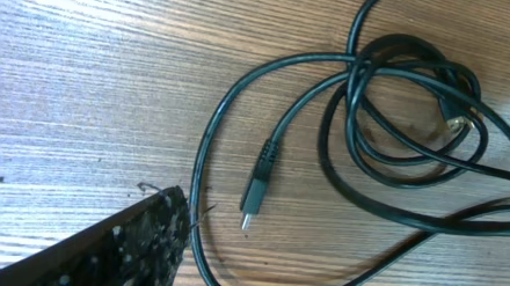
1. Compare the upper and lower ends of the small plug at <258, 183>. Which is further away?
The lower end.
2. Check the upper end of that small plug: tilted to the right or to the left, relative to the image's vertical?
To the right.
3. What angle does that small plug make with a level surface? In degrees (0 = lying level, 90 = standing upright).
1°.
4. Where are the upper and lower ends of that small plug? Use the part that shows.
<272, 141> and <242, 229>
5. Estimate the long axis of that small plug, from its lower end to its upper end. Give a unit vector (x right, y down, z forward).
(0.28, -0.91, -0.29)
